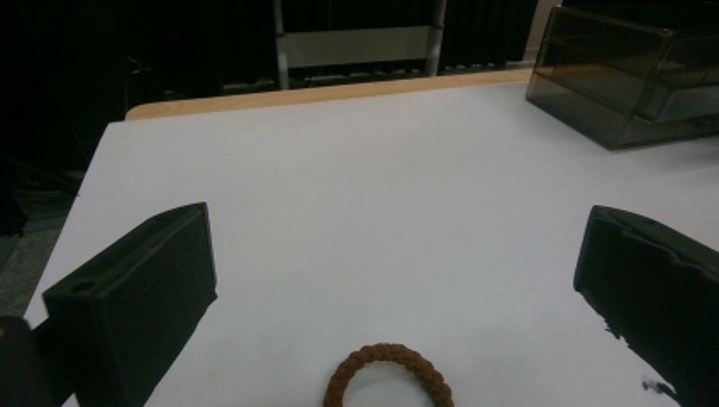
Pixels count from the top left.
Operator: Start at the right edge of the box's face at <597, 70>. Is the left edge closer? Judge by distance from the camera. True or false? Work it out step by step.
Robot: Normal (right, down, forward): x=-0.94, y=0.17, z=-0.28
Result: false
